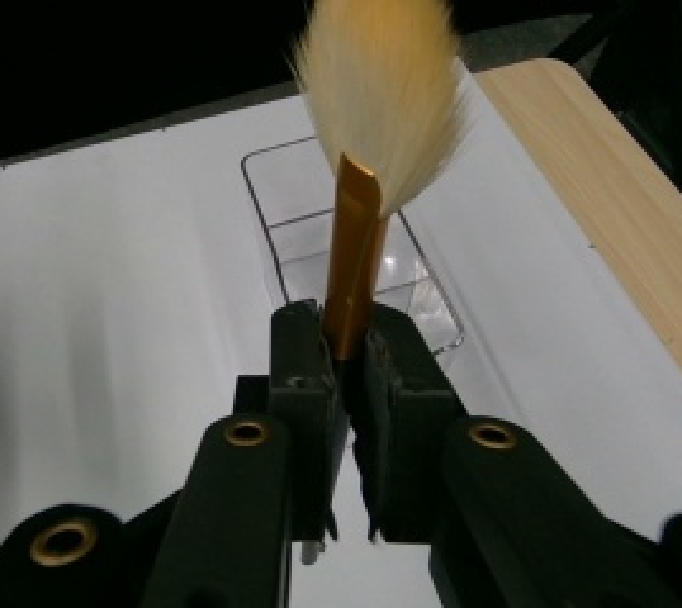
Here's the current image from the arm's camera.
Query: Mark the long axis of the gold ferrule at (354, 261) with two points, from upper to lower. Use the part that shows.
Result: (368, 157) and (341, 361)
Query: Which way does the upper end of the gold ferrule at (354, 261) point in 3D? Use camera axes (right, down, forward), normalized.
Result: x=0.11, y=-0.85, z=-0.51
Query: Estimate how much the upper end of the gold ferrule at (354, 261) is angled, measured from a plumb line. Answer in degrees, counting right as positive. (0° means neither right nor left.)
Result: 3
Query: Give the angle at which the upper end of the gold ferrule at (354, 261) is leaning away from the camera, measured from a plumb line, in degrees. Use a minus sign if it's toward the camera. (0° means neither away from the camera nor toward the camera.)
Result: 30
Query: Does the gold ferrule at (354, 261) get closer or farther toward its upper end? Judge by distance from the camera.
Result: closer
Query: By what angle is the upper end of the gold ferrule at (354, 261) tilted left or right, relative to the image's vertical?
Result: right by 8°
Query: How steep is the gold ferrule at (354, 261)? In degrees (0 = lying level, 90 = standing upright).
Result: 60°
